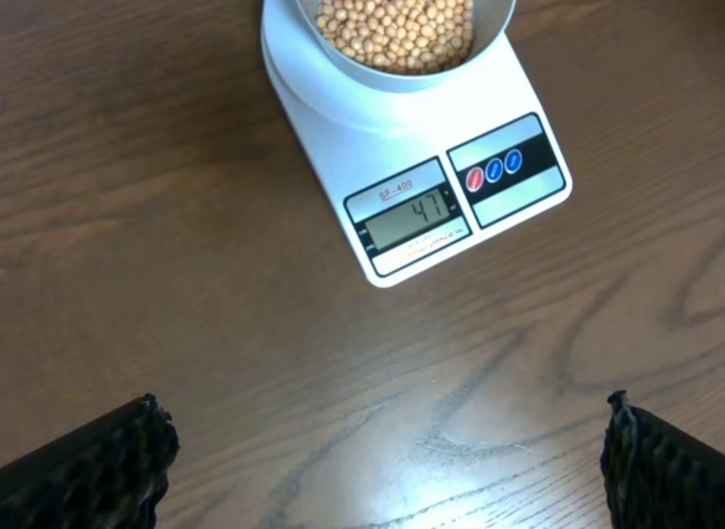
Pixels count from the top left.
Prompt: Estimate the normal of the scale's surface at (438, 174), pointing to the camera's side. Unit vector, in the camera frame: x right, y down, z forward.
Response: (0.10, 0.03, -0.99)

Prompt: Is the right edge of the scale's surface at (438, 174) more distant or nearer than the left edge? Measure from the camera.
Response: more distant

